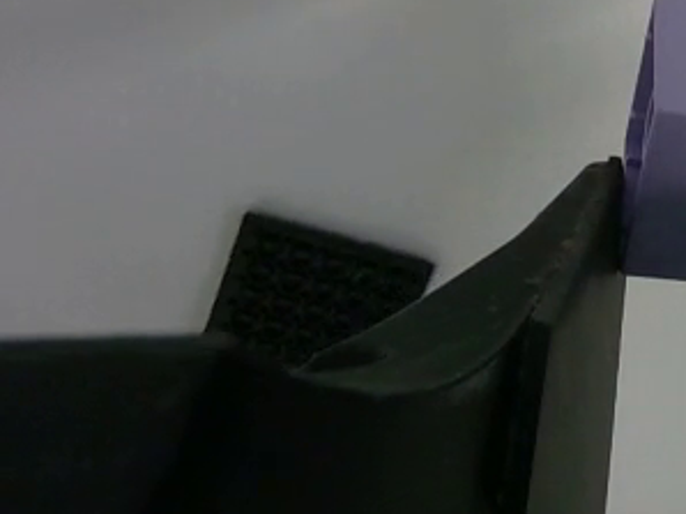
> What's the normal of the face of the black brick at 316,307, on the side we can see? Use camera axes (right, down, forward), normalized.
[-0.21, 0.54, -0.81]
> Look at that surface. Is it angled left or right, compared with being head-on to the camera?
Left
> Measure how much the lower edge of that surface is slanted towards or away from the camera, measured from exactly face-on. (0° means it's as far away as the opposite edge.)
Away by 37°
